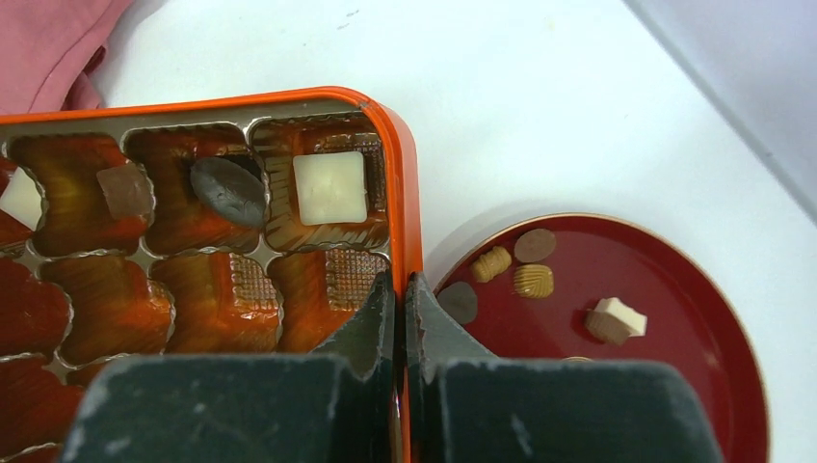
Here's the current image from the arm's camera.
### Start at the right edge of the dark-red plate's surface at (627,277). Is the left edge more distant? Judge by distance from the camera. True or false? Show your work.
Normal (right, down, forward): (0.15, -0.18, -0.97)
Result: False

